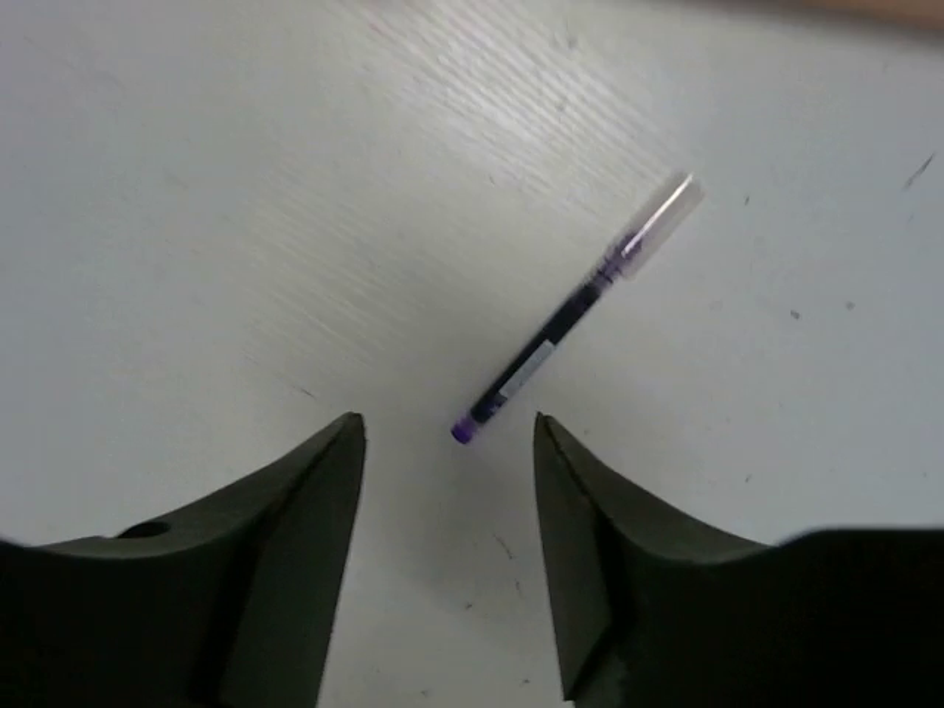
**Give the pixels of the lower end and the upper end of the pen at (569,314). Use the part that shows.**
(456,440) and (693,177)

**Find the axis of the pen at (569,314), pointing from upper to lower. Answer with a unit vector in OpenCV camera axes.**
x=-0.65, y=0.74, z=0.16

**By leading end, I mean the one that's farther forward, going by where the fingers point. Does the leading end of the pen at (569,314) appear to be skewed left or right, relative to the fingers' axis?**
Right.

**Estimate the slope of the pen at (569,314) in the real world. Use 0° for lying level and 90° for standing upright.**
3 deg.

